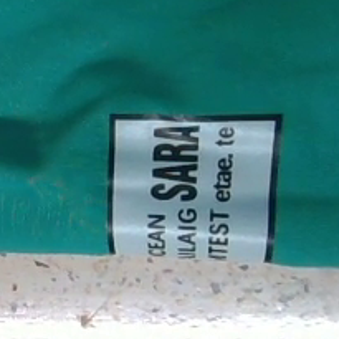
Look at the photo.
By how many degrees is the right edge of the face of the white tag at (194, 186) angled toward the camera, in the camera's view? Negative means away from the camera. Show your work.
Normal (right, down, forward): [-0.07, 0.14, -0.99]
Result: 2
